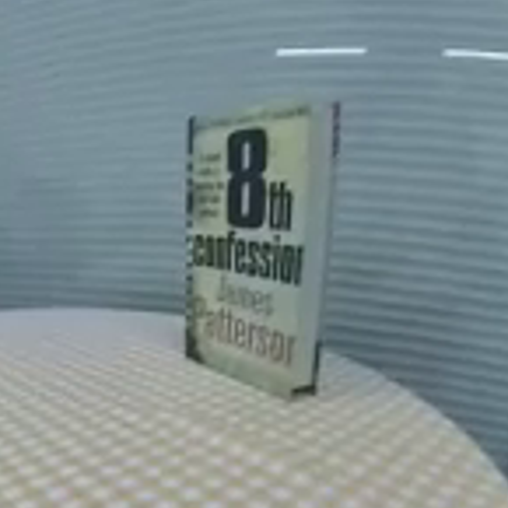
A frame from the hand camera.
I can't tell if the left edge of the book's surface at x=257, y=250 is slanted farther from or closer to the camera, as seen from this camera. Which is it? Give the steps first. Normal (right, down, forward): (-0.75, 0.03, -0.66)
Result: Farther.
